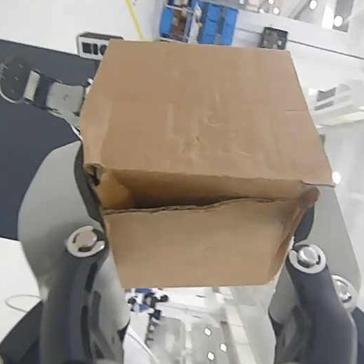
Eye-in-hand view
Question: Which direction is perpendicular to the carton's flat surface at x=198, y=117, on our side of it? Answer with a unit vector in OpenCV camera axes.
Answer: x=0.02, y=-0.61, z=-0.79

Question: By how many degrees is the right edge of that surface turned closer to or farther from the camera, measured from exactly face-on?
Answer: 5° farther

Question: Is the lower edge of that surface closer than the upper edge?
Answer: yes

